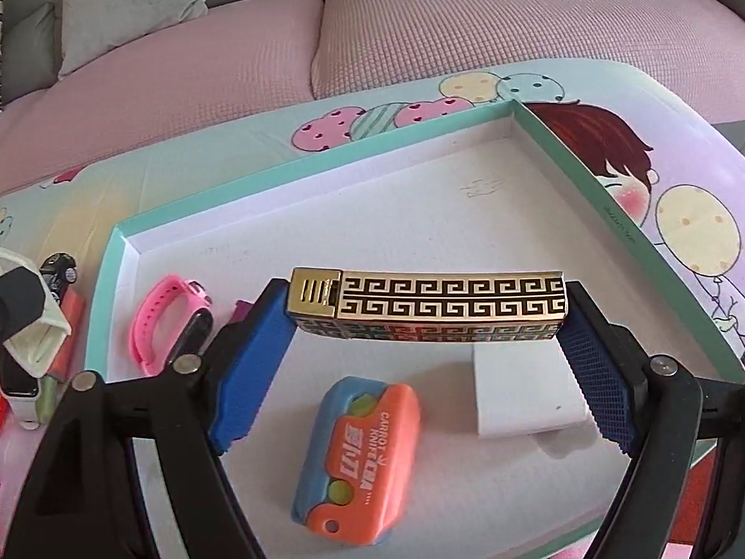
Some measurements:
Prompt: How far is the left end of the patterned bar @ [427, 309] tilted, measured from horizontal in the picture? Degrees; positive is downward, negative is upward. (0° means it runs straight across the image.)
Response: -2

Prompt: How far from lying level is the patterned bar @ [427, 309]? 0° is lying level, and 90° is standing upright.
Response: 4°.

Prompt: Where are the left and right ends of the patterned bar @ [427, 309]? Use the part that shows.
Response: [287, 299] and [567, 307]

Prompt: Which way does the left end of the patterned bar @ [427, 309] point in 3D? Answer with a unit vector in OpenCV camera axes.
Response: [-0.98, -0.04, 0.18]

